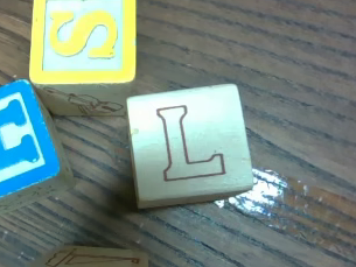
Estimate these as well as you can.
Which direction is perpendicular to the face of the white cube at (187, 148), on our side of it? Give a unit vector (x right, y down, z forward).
x=0.13, y=-0.26, z=-0.96
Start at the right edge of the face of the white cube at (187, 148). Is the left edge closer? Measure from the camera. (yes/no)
Yes
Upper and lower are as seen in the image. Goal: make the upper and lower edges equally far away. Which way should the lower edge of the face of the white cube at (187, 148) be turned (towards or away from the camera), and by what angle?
Turn it 13° away from the camera
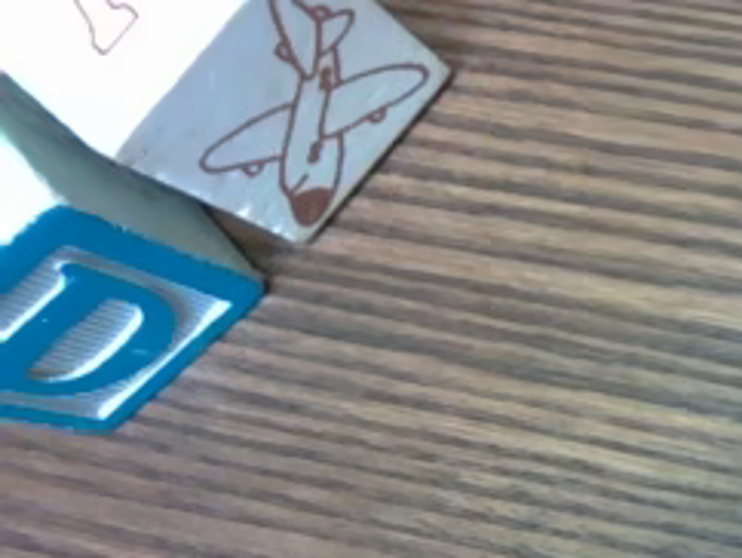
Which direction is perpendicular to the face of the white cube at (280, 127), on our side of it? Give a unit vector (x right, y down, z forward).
x=0.58, y=0.58, z=-0.57
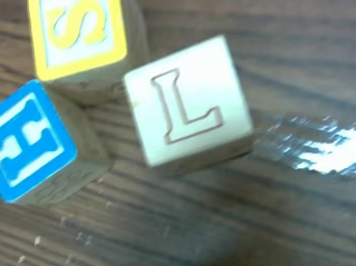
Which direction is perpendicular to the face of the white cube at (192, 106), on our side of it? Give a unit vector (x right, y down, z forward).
x=-0.18, y=-0.21, z=-0.96
